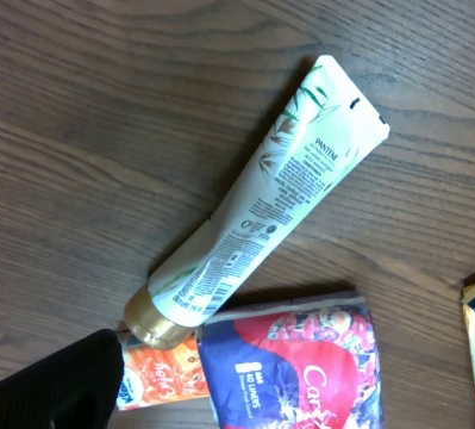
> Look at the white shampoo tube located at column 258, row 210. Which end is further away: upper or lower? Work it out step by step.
Ends: upper column 365, row 88; lower column 143, row 341
Axis, lower to upper (right, down, forward): x=0.64, y=-0.74, z=-0.22
Result: lower
